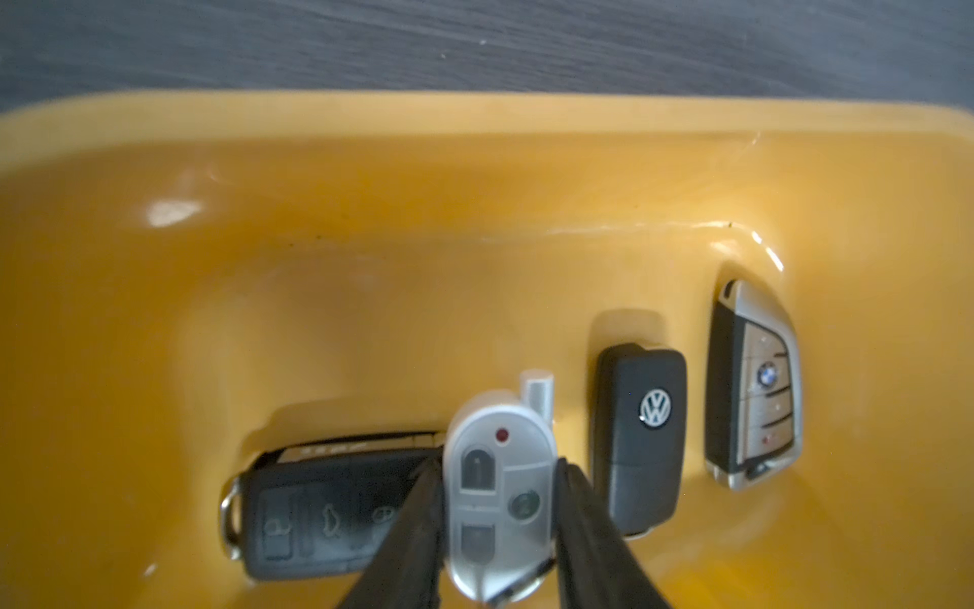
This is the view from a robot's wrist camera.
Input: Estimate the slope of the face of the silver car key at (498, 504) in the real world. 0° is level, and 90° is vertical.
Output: 12 deg
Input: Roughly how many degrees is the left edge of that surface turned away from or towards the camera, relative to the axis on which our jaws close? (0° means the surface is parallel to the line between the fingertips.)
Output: 2 deg towards
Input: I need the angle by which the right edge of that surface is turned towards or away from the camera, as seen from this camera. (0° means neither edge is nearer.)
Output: 3 deg away
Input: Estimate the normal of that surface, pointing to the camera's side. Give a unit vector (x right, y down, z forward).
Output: x=0.01, y=0.05, z=-1.00
